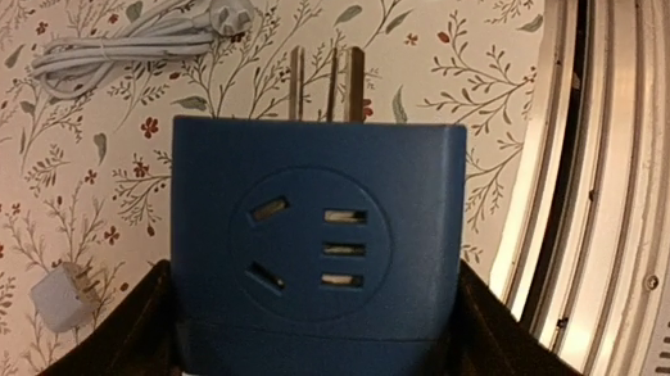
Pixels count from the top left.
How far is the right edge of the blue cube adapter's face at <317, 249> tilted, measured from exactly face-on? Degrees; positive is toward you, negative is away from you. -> 8
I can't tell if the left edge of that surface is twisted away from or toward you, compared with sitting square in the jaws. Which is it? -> Away.
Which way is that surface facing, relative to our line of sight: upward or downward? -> Down.
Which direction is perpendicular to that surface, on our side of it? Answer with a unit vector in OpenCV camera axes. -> x=-0.09, y=0.11, z=-0.99
